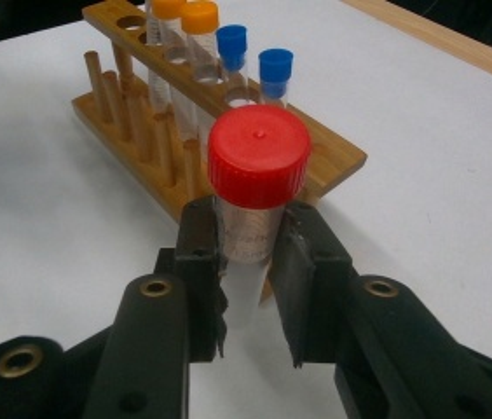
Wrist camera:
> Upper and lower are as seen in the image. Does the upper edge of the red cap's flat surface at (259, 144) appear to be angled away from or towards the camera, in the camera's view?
away
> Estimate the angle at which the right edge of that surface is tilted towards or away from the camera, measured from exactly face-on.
8° away
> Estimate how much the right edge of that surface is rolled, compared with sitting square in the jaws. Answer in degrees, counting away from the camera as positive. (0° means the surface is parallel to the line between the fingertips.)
0
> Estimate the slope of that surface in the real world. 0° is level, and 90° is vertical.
9°
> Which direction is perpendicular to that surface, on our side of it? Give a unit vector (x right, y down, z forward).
[0.08, -0.49, -0.87]
